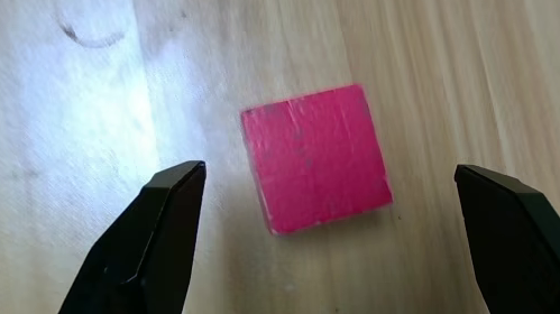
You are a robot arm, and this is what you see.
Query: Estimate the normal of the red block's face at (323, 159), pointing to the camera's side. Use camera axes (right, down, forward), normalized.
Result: [0.04, -0.09, -0.99]
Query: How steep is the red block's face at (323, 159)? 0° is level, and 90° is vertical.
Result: 2°
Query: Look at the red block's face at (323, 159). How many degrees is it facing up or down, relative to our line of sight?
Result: Up by 5°
